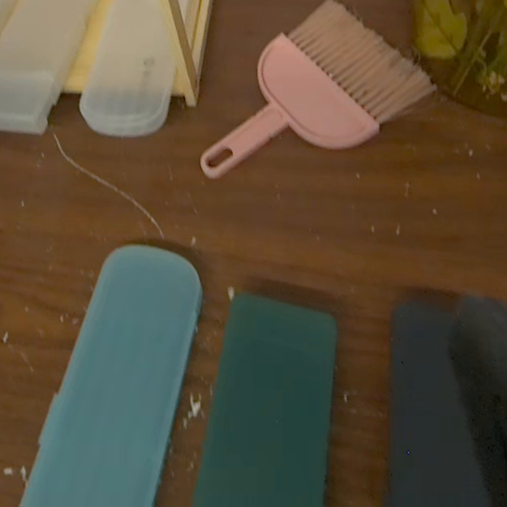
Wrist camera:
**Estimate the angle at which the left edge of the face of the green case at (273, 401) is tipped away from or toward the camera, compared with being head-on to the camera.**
4° away

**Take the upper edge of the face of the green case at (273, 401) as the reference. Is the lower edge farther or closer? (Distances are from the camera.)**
closer

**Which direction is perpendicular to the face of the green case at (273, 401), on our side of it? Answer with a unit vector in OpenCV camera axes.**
[-0.09, -0.36, -0.93]

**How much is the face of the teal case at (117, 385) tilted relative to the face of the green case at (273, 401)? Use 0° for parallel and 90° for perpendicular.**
3°

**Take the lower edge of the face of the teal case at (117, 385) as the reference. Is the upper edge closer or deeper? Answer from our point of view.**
deeper

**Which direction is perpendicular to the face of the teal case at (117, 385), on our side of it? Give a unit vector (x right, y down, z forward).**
[-0.05, -0.37, -0.93]

